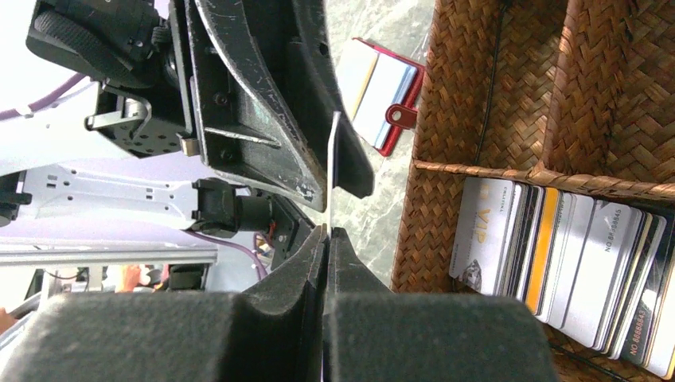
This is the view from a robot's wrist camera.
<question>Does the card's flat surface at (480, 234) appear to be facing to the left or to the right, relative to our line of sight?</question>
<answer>left</answer>
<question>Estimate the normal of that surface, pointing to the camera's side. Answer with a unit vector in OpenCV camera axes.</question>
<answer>[-0.92, -0.13, -0.37]</answer>
